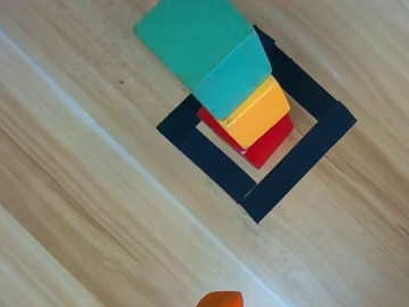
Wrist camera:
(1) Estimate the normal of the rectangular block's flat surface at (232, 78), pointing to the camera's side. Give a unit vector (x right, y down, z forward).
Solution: x=0.58, y=0.65, z=-0.50
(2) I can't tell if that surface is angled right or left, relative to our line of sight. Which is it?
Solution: Right
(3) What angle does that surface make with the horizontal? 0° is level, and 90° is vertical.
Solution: 85°
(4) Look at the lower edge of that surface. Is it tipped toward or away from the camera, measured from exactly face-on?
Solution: Away
